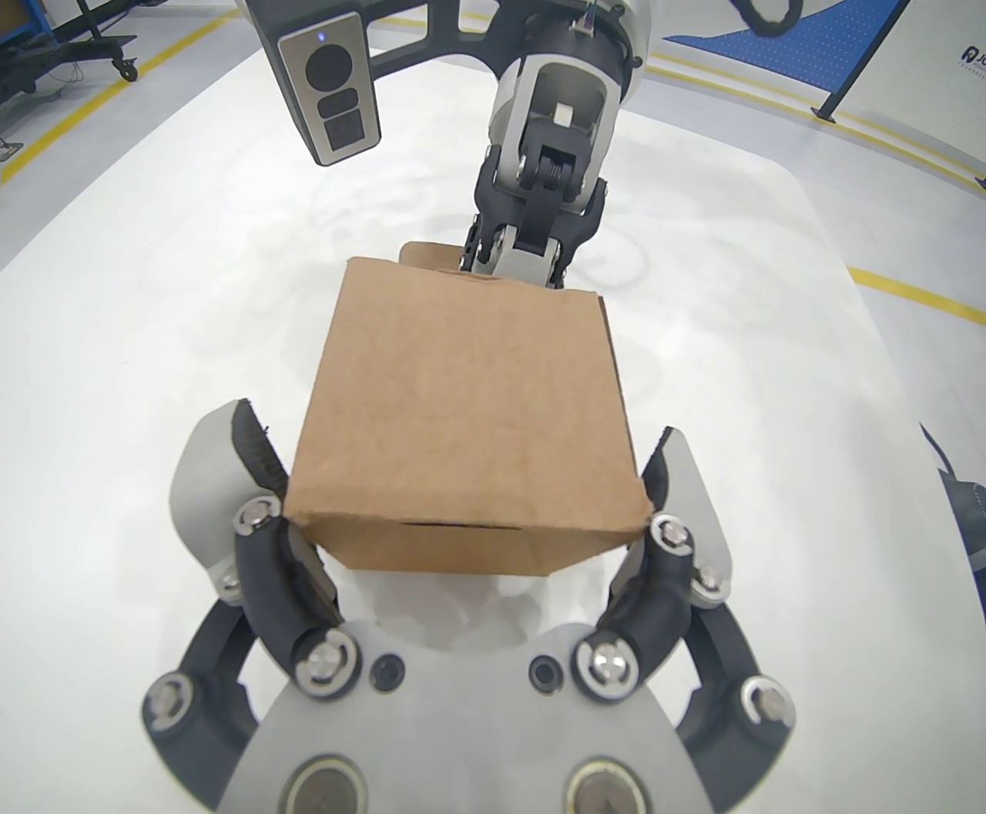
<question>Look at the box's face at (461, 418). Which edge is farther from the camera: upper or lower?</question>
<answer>Upper</answer>
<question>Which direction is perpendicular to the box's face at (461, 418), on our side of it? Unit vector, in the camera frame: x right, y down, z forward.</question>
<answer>(0.16, -0.47, -0.87)</answer>
